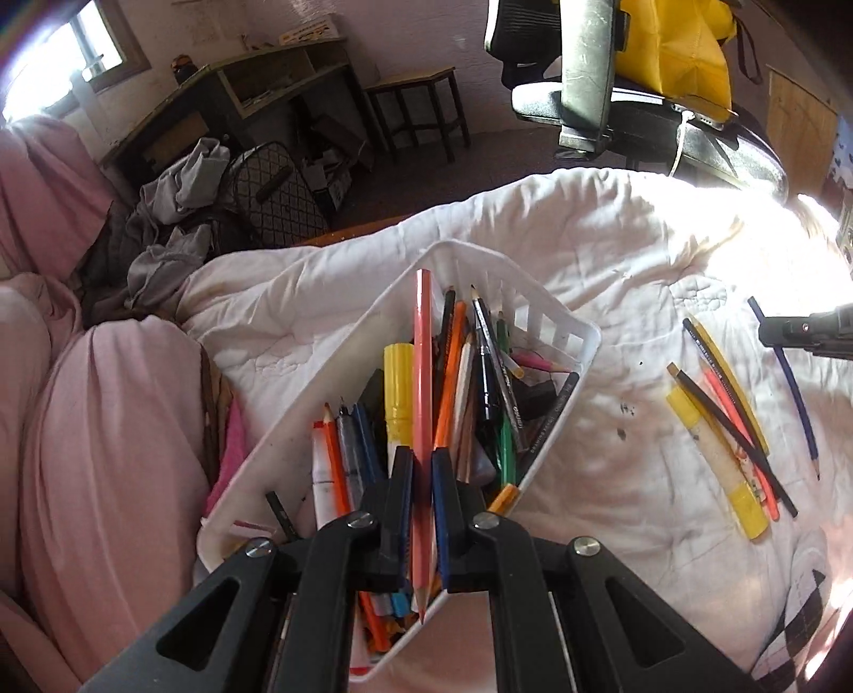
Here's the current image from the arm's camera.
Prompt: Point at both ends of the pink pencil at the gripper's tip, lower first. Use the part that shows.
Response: (421, 621) and (423, 269)

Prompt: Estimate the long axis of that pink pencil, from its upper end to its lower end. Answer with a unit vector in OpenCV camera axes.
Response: [0.00, 0.92, -0.40]

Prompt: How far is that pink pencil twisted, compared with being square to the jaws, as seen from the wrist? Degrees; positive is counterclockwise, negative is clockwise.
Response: 0

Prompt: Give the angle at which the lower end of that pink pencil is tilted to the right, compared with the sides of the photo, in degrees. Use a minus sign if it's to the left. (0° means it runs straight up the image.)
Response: 0

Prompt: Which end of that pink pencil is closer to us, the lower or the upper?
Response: Lower

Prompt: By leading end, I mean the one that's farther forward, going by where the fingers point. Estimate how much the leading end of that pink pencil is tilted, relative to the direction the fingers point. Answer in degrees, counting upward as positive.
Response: 55

